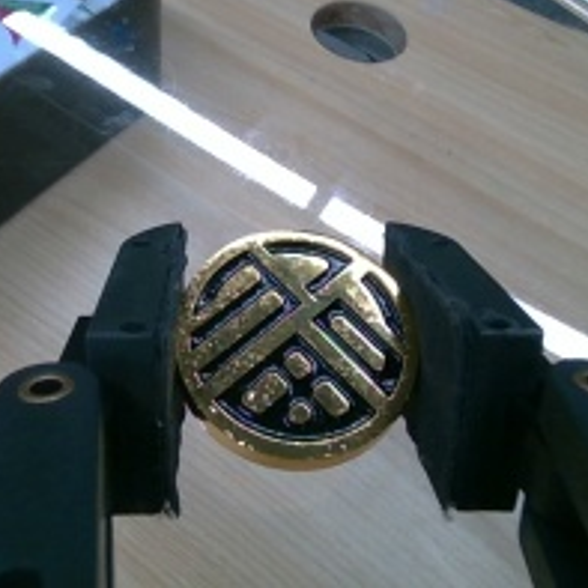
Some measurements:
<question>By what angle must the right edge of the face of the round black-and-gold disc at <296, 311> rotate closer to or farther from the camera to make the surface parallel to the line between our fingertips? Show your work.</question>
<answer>Normal (right, down, forward): x=0.07, y=-0.43, z=-0.90
Line between the fingertips: x=0.99, y=0.00, z=0.11
Result: turn it 1° farther from the camera</answer>
